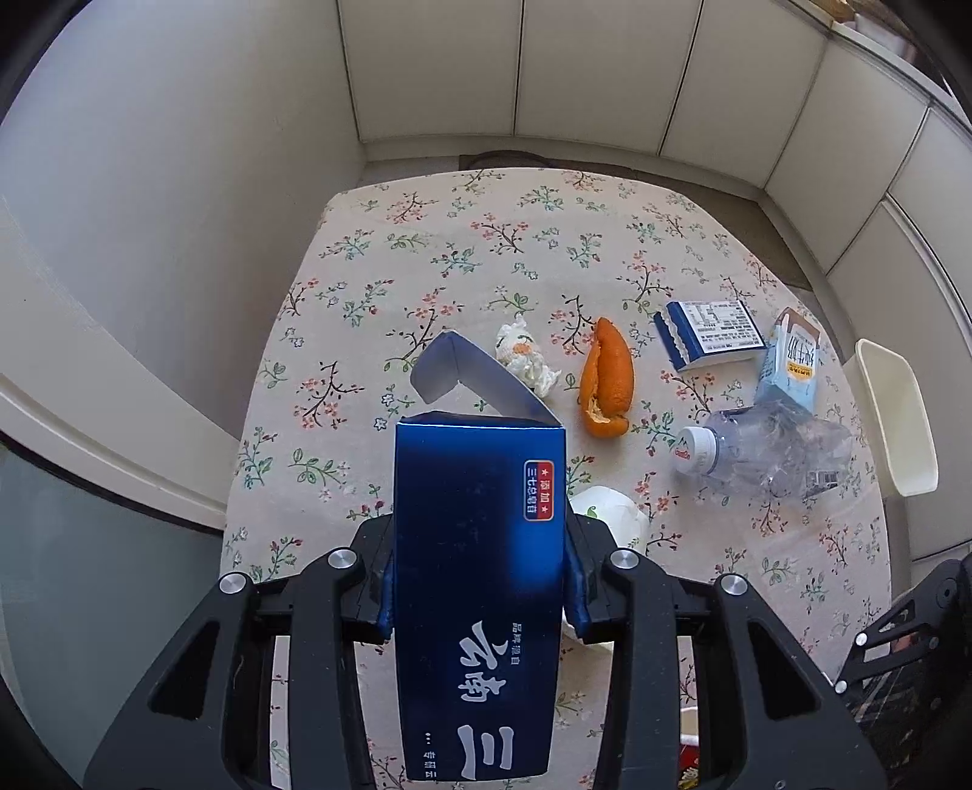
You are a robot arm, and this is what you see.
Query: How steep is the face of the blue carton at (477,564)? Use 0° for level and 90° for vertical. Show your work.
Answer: Normal (right, down, forward): [0.11, -0.18, -0.98]
Up: [0.03, -0.44, -0.90]
Result: 16 deg.
